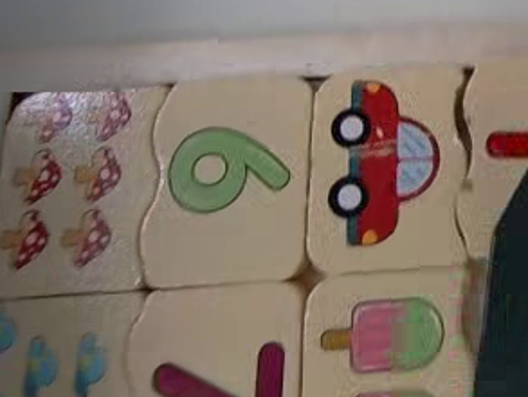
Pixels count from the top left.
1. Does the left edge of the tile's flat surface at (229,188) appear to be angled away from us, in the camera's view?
Yes
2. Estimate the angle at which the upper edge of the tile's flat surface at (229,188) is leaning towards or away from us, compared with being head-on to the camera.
8° away from us
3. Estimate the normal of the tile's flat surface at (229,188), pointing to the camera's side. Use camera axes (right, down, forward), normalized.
x=-0.38, y=-0.11, z=-0.92
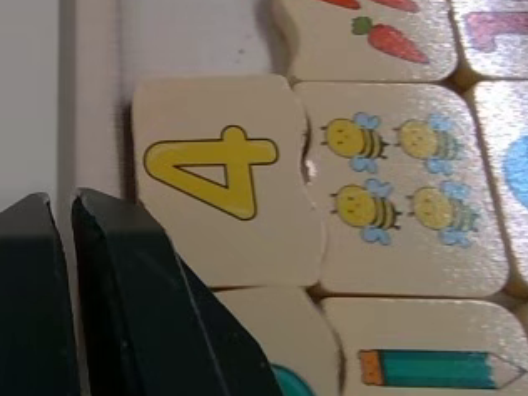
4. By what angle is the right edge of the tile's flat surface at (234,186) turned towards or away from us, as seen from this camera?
14° away from us
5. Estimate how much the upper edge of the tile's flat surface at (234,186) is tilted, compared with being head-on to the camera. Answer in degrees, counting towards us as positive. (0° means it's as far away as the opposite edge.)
-23
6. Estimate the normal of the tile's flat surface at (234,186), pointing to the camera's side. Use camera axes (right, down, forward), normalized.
x=0.26, y=-0.36, z=-0.90
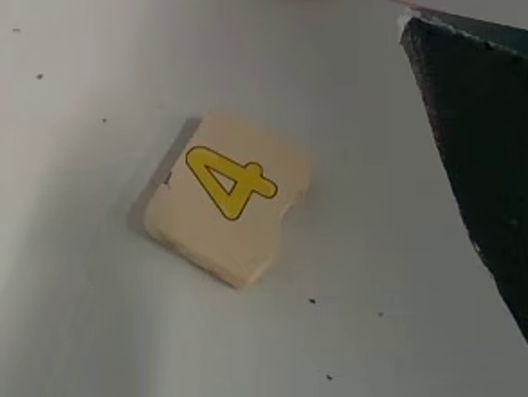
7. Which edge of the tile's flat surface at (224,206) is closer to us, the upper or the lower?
The lower edge
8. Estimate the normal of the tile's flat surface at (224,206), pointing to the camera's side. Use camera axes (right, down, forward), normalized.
x=0.25, y=-0.46, z=-0.85
